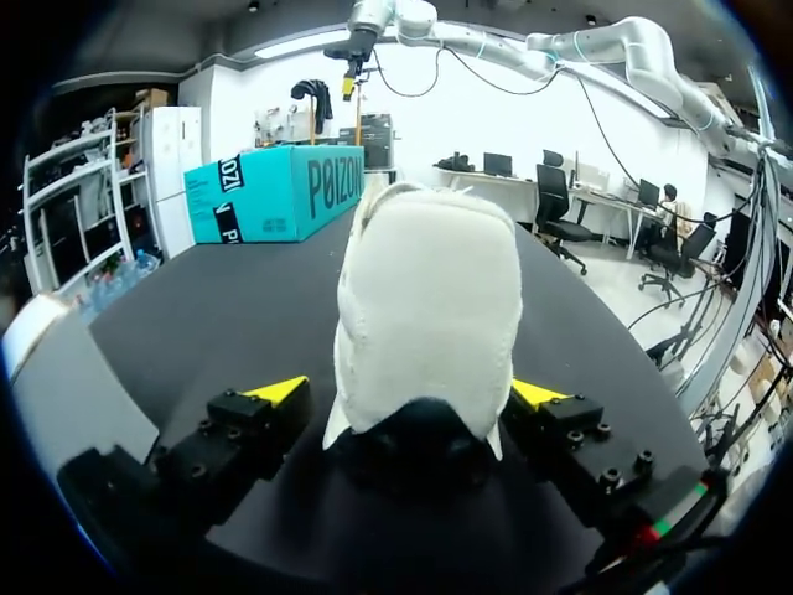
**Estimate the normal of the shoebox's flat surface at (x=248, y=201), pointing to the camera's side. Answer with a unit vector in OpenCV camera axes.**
(-0.13, 0.53, -0.84)

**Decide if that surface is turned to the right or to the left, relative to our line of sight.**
left

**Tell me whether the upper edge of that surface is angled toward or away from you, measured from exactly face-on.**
toward

